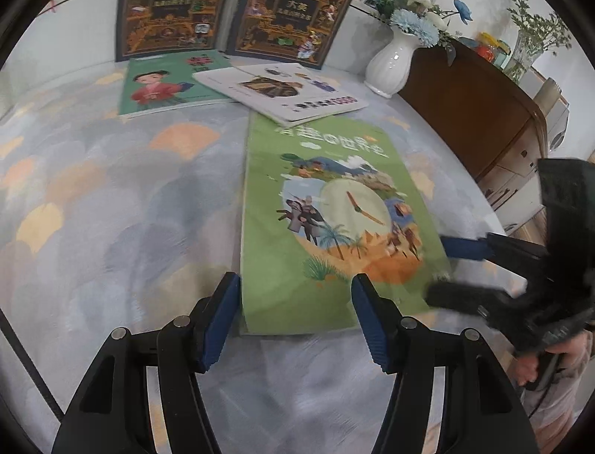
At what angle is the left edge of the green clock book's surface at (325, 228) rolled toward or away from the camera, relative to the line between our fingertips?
14 degrees toward
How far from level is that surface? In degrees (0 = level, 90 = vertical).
2 degrees
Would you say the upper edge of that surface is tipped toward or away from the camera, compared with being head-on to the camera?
away
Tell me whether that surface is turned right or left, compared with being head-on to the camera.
right
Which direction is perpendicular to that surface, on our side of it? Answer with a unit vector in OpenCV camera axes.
x=0.27, y=-0.52, z=-0.81
